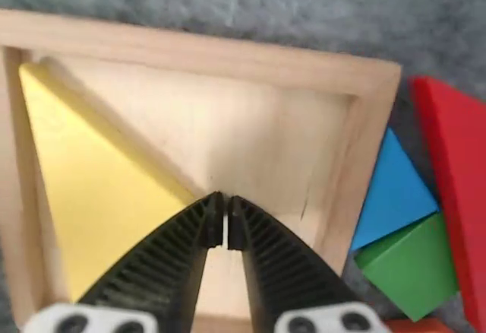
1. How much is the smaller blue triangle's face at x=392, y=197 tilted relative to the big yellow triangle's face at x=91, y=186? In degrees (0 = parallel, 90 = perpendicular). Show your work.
Normal (right, down, forward): (-0.05, 0.37, -0.93)
Other normal: (-0.07, 0.47, -0.88)
Result: 7 degrees
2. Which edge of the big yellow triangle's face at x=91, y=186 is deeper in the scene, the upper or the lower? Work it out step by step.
Normal (right, down, forward): (-0.07, 0.47, -0.88)
Result: lower
